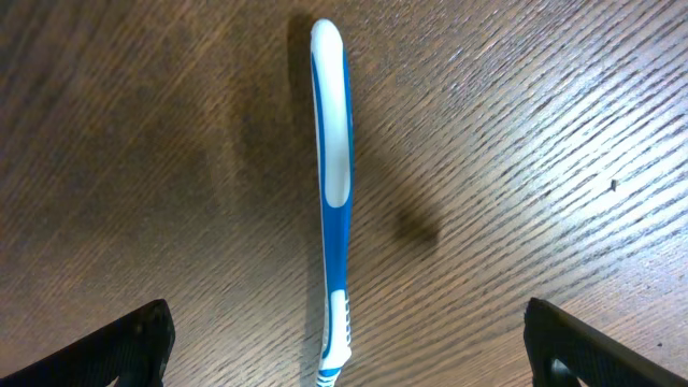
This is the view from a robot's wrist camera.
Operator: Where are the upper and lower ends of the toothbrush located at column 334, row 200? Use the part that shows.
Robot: column 331, row 19 and column 338, row 386
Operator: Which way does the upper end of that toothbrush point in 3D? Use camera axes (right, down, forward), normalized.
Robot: x=-0.01, y=-0.92, z=-0.40
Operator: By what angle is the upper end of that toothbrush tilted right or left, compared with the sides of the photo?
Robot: left by 1°
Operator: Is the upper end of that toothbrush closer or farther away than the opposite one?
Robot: closer
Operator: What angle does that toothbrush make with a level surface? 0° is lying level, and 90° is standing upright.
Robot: 1°
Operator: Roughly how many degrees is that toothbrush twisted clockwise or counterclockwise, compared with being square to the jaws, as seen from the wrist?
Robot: counterclockwise by 1°
